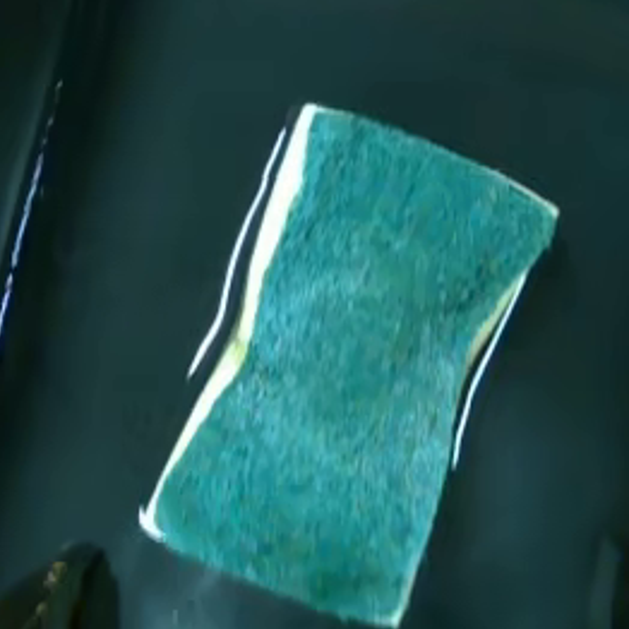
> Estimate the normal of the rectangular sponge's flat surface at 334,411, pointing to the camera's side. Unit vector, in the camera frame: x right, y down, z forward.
[-0.02, 0.02, -1.00]
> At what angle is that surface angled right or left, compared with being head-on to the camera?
0°.
